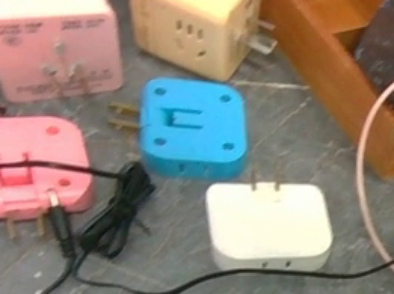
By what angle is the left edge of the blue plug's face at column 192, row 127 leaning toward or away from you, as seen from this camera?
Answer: 1° toward me.
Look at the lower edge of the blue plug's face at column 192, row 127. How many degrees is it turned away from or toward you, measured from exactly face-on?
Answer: 45° toward me.
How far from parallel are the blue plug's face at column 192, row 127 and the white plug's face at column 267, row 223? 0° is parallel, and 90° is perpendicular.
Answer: 1°.
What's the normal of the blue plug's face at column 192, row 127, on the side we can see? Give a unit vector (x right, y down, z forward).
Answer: x=0.01, y=-0.68, z=-0.73
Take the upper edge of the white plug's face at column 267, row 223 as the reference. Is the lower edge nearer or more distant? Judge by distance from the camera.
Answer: Nearer.
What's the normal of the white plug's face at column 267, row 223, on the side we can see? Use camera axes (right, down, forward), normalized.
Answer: x=0.02, y=-0.68, z=-0.73
